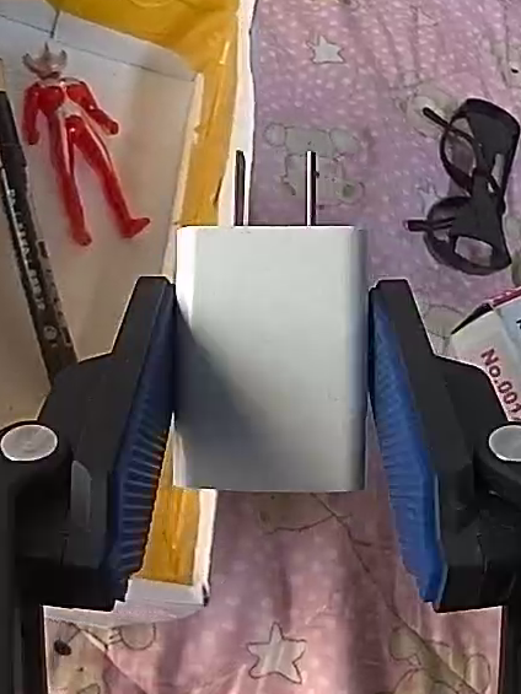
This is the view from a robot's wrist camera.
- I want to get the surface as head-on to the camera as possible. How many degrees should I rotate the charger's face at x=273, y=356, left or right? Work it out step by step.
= Normal (right, down, forward): [-0.09, 0.08, -0.99]
Result: Turn it right by 4 degrees
